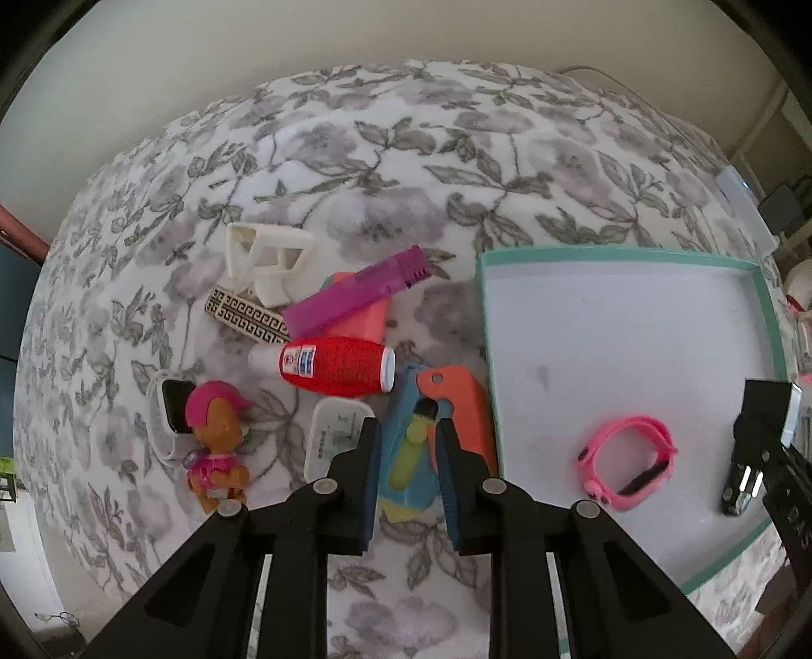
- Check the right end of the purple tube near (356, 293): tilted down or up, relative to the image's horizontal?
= Up
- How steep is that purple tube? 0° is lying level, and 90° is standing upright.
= 1°
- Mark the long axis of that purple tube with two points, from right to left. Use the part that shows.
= (427, 259) and (287, 329)
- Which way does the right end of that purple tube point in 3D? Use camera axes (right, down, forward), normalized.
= x=0.90, y=-0.44, z=0.03
